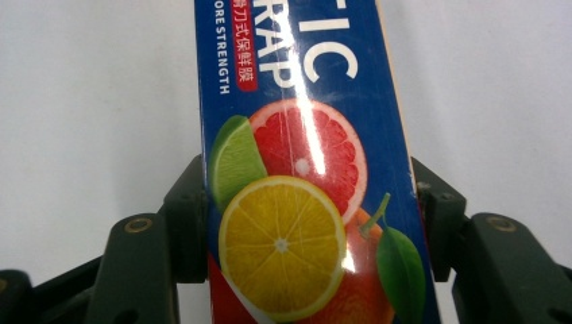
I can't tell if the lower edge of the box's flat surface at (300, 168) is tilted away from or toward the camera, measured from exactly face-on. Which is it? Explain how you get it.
Normal (right, down, forward): x=0.00, y=-0.17, z=-0.99
Result: Toward.
